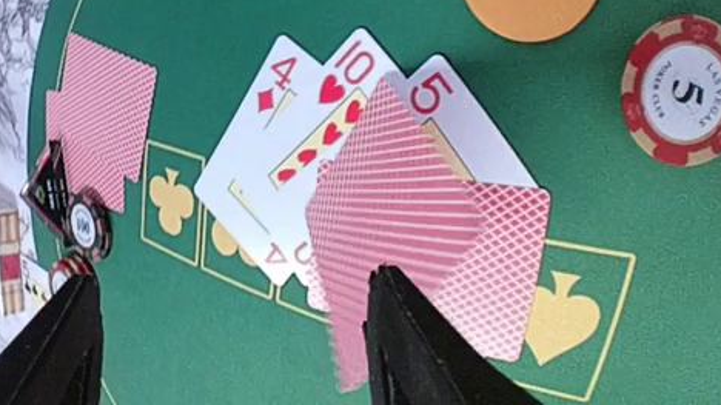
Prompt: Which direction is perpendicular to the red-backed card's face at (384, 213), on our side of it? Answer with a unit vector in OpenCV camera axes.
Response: [-0.47, 0.20, -0.86]

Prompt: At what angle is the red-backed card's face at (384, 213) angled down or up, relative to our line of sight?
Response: Down by 14°.

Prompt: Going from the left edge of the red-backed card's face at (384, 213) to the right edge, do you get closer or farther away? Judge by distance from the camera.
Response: Closer.

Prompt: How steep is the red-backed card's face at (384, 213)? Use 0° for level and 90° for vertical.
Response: 0°.

